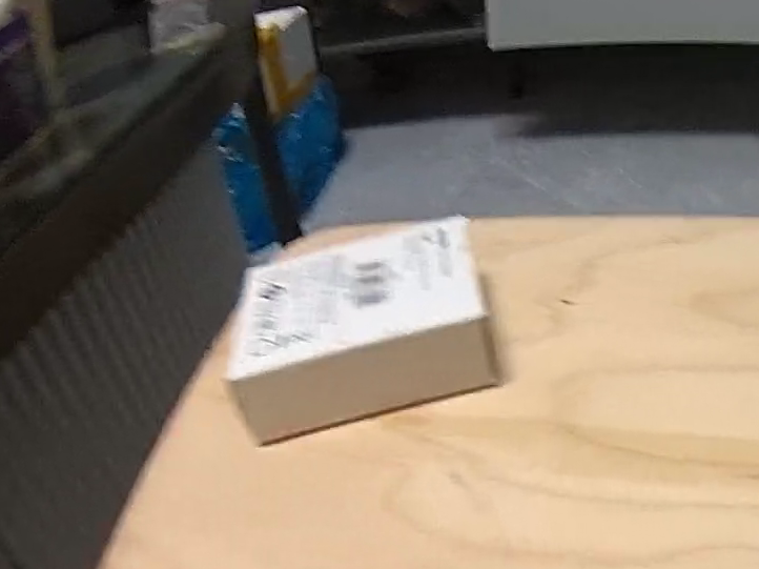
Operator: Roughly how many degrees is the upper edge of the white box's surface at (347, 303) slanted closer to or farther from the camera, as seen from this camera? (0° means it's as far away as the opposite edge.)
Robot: 54 degrees farther.
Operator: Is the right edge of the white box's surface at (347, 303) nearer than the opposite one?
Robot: Yep.
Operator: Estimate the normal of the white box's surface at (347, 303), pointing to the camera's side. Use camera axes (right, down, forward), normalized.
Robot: (-0.23, -0.79, -0.57)
